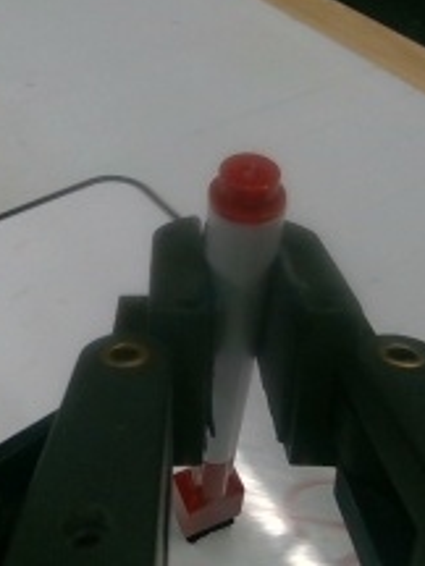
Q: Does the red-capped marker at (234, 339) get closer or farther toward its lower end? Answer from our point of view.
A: Farther.
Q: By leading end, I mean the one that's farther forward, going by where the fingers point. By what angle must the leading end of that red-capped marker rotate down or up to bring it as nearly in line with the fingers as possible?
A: Turn it 74° up.
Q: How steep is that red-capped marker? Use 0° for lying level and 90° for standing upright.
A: 78°.
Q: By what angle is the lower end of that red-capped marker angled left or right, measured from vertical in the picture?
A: 6° left.
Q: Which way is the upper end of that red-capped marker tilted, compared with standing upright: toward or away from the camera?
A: Away from the camera.
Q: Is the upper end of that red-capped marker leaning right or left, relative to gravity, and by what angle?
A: 8° left.
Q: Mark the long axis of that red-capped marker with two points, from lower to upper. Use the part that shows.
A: (213, 542) and (253, 153)
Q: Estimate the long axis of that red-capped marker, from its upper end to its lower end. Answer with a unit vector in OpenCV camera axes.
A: (-0.06, 0.79, 0.61)
